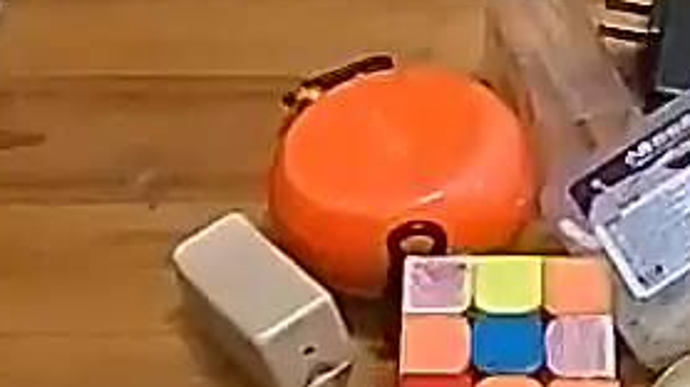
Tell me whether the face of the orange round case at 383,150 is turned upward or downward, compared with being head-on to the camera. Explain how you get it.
Normal (right, down, forward): x=-0.18, y=-0.69, z=-0.70
Result: Up
